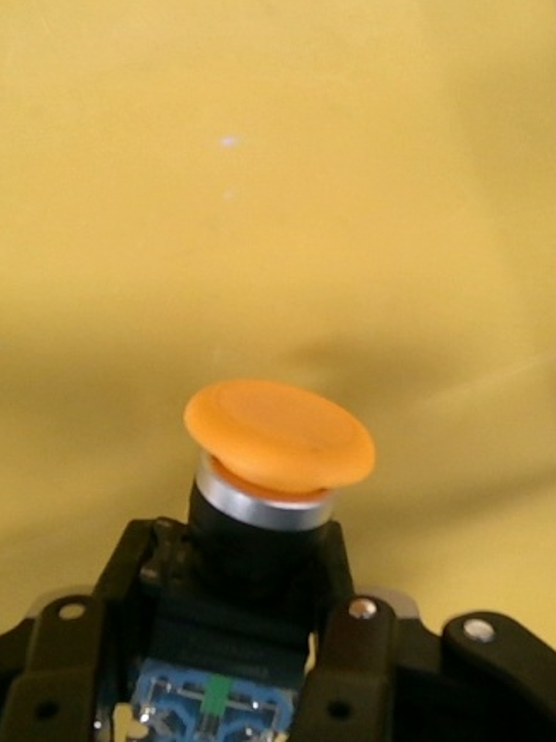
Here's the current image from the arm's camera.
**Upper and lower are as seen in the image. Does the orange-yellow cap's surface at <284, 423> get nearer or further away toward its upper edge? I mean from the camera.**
further away

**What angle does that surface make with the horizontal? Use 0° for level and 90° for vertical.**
83 degrees

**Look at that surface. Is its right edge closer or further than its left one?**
further

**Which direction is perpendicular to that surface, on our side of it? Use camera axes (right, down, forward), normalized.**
[0.22, -0.86, -0.46]

